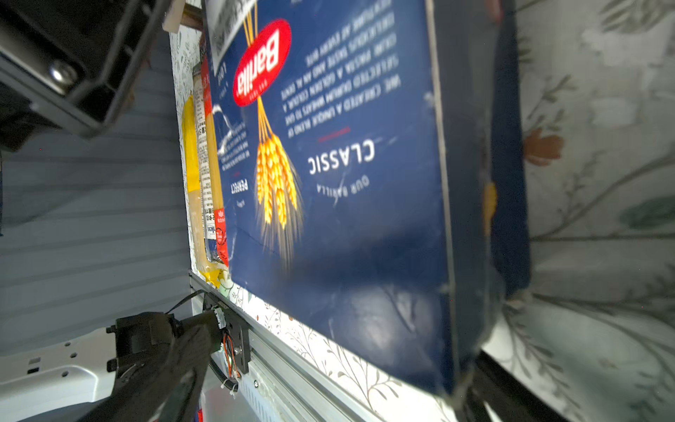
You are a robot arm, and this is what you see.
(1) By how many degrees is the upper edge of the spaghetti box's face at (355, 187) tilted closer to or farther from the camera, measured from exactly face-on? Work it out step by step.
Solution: Normal (right, down, forward): (-0.70, 0.13, -0.70)
Result: 5° closer
